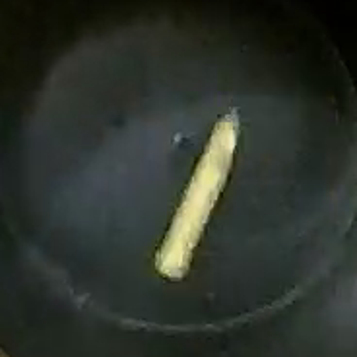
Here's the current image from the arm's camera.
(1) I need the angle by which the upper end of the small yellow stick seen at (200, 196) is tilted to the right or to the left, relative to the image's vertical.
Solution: 24 deg right
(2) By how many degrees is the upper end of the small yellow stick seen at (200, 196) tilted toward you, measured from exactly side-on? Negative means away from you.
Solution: -7
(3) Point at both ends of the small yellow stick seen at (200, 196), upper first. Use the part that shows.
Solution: (237, 112) and (163, 279)
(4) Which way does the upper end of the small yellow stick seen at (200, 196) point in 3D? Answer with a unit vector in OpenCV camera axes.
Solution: [0.40, -0.91, 0.12]
